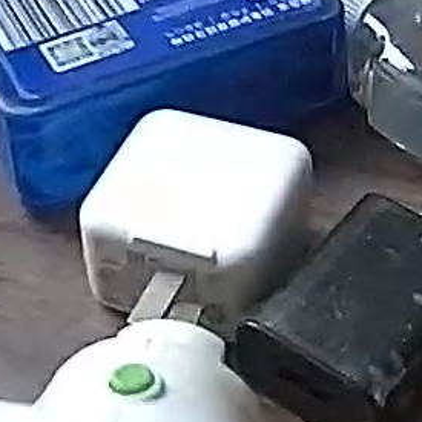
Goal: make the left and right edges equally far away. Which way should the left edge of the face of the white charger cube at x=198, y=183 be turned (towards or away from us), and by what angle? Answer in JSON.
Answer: {"turn": "towards", "degrees": 3}
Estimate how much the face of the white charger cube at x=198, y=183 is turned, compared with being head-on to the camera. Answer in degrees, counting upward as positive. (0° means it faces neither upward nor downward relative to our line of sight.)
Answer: 47
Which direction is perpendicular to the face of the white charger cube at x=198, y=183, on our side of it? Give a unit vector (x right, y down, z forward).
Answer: x=-0.03, y=-0.71, z=-0.70
